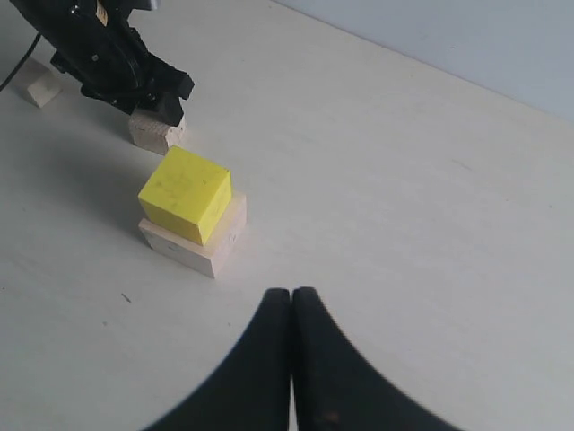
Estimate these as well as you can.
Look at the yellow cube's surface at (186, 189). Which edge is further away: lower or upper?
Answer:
upper
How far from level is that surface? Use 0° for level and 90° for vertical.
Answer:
1 deg
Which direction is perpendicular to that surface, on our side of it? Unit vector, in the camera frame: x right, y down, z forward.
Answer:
(0.08, -0.37, -0.92)
